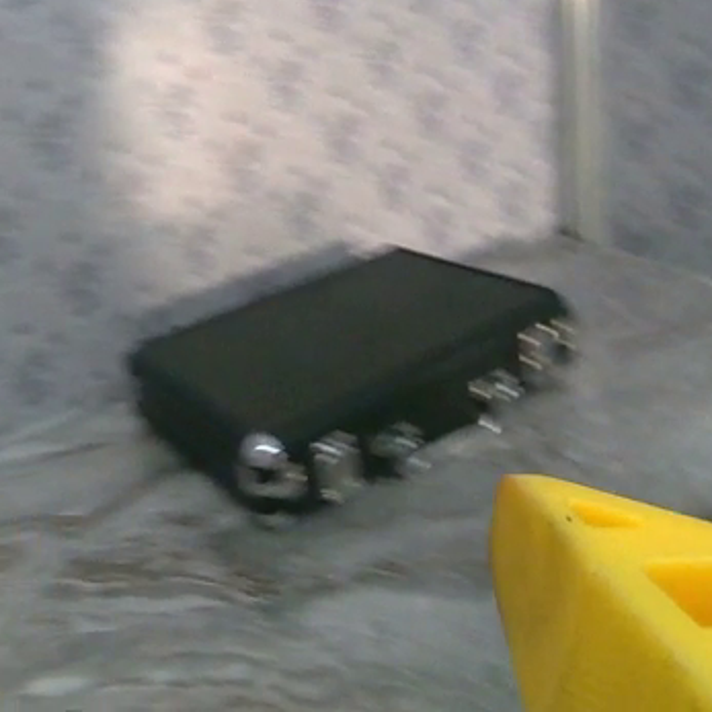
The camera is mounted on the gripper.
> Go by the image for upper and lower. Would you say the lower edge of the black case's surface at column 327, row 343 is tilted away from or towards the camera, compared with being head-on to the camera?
towards the camera
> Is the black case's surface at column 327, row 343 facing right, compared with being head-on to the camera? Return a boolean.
false
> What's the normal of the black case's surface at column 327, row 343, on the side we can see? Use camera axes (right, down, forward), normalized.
x=-0.08, y=-0.88, z=-0.47
